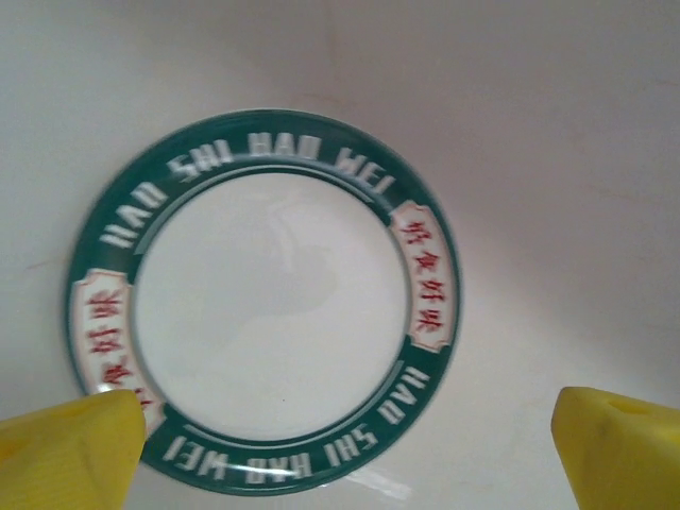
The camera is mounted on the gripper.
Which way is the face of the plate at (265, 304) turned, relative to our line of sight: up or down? down
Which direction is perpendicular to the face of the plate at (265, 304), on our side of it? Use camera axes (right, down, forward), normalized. (0.24, 0.12, -0.96)
